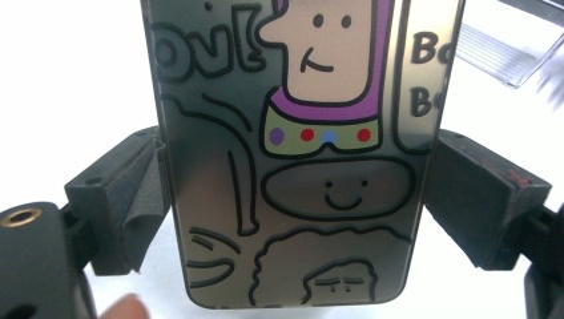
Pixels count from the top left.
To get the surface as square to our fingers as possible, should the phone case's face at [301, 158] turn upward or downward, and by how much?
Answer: Turn it 5° up.
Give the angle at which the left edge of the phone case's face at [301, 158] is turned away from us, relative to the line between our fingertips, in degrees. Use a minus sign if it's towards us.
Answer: -3
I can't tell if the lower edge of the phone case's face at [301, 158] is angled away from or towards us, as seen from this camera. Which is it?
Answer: Away.
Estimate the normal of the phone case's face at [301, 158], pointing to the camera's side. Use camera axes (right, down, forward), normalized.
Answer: (0.06, 0.39, -0.92)
